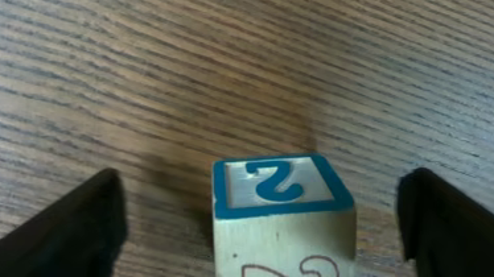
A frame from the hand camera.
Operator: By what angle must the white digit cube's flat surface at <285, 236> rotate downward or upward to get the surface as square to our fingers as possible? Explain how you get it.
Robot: Normal (right, down, forward): (0.09, 0.33, -0.94)
Fingers: (0.05, -0.63, 0.78)
Result: Turn it 20 degrees down
